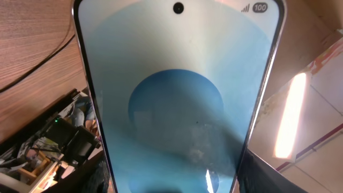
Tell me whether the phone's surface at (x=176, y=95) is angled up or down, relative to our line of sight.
down
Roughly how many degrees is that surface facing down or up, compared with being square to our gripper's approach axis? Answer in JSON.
{"direction": "none", "degrees": 0}
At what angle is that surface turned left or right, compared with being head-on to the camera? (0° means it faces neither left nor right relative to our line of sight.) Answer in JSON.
{"direction": "none", "degrees": 0}
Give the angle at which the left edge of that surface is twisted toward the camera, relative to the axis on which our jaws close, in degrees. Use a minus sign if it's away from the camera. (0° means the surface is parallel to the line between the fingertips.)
-1
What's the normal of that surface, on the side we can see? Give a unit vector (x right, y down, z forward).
[-0.03, 0.43, -0.90]
